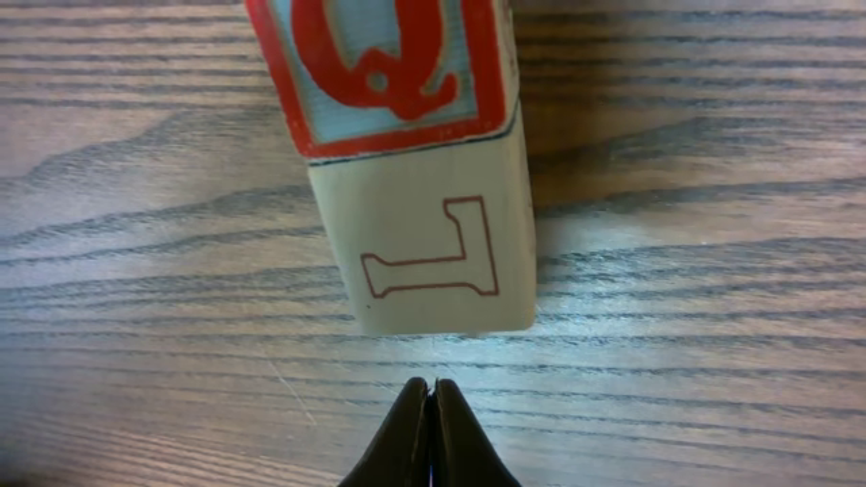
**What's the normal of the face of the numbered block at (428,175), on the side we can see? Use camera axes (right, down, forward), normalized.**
(-0.15, 0.54, -0.83)

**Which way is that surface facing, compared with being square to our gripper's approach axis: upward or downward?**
down

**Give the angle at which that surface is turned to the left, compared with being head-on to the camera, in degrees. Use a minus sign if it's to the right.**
10

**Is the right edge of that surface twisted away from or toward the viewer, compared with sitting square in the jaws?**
toward

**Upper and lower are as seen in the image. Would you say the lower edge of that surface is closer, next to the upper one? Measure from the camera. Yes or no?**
no

